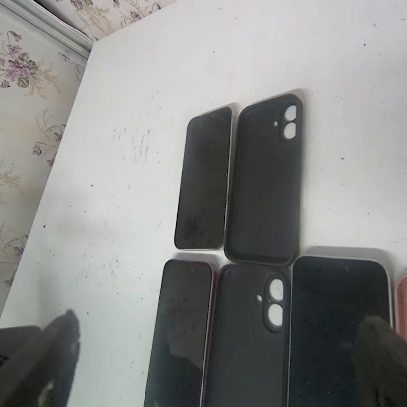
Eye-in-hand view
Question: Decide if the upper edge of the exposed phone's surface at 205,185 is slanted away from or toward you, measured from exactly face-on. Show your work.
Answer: Normal (right, down, forward): x=-0.65, y=-0.22, z=-0.72
Result: Away.

